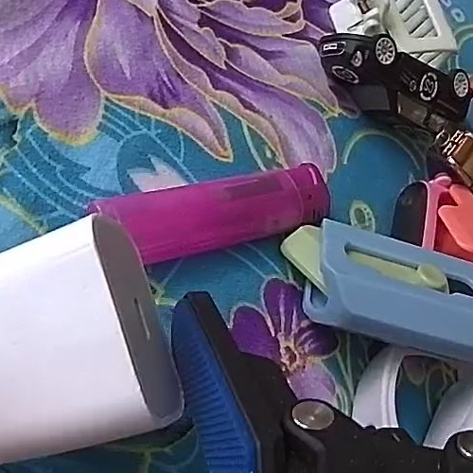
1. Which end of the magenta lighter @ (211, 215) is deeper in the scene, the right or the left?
the right end
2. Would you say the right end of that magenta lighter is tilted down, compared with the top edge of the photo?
no
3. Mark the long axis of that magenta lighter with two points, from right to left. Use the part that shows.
(329, 192) and (92, 236)
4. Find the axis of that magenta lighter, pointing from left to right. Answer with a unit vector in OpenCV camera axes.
x=0.82, y=-0.16, z=0.56
